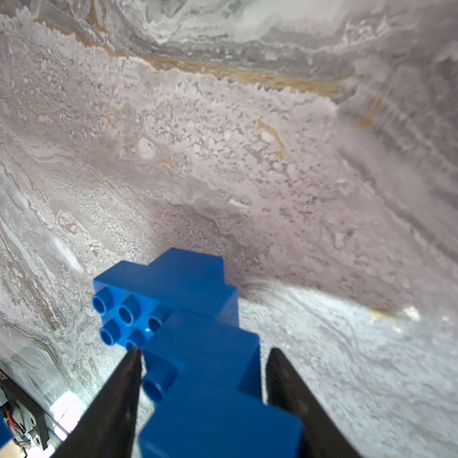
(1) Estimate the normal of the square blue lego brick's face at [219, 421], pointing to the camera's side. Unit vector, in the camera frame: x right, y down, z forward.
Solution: [0.00, -0.91, -0.41]
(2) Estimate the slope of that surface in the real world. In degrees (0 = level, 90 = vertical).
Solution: 89 degrees
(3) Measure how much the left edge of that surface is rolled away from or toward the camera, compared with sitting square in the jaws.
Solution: away by 3 degrees
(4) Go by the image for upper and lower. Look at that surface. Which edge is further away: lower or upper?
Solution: upper
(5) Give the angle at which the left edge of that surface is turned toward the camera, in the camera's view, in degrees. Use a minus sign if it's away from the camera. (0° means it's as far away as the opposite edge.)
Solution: 0
